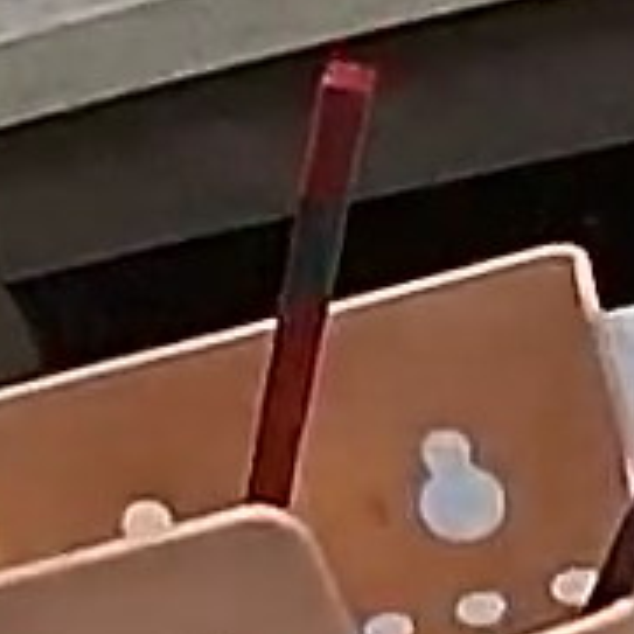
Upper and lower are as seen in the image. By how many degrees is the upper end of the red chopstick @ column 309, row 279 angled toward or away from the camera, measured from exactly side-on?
toward by 37 degrees
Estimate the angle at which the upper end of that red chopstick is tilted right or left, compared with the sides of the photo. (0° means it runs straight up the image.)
right by 10 degrees
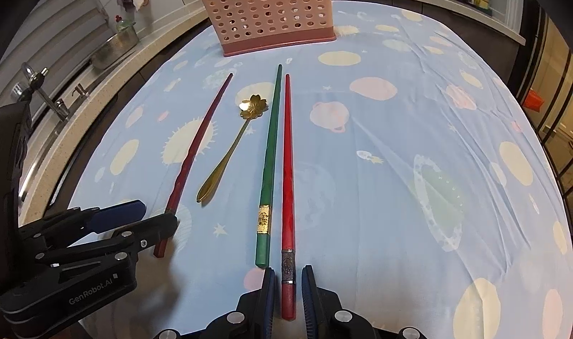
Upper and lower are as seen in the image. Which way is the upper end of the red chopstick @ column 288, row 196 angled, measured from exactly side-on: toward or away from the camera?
away
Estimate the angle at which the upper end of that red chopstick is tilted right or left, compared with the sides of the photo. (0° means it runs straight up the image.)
0 degrees
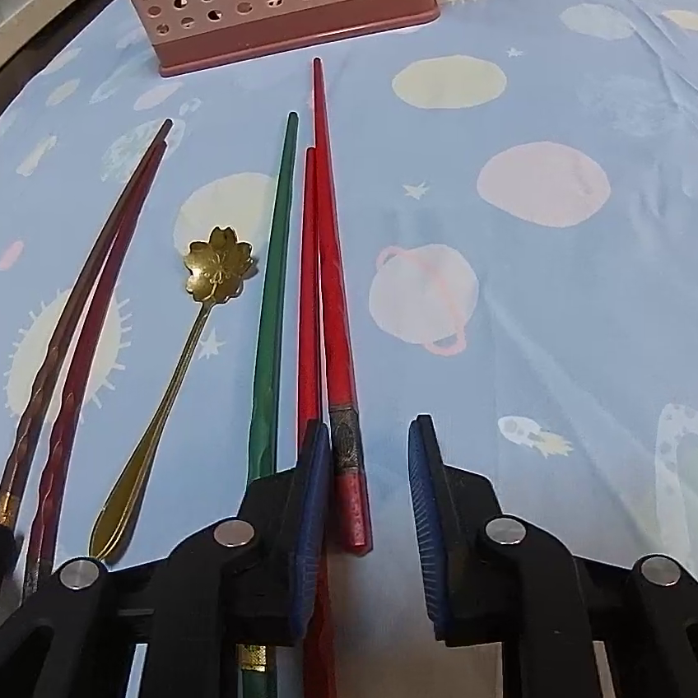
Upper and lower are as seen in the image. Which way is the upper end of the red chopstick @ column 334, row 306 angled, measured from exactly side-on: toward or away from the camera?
away
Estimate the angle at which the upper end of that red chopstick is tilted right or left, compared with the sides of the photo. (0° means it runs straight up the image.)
left by 5 degrees
